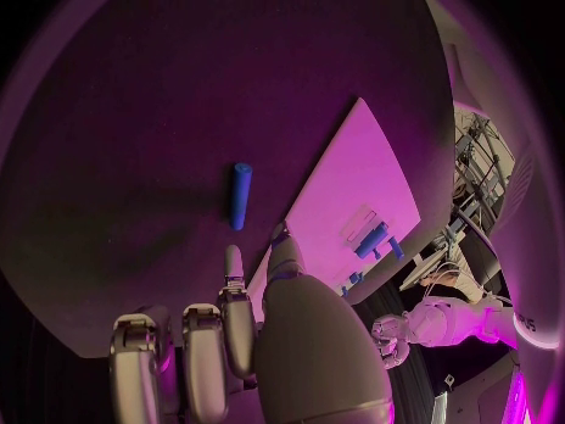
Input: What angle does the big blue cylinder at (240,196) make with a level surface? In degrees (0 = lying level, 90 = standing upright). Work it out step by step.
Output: Ends: upper (244,163); lower (236,229)
Axis, lower to upper (right, down, forward): (0.30, -0.75, -0.59)
Up: (0.36, 0.63, -0.69)
Result: 3 deg
